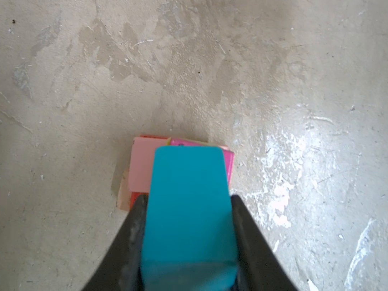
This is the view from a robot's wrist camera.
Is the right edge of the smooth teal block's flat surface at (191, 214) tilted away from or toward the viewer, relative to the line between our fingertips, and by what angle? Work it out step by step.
Normal (right, down, forward): x=0.03, y=-0.66, z=-0.75
Line between the fingertips: x=1.00, y=-0.01, z=0.03
Result: away from the viewer by 1 degree
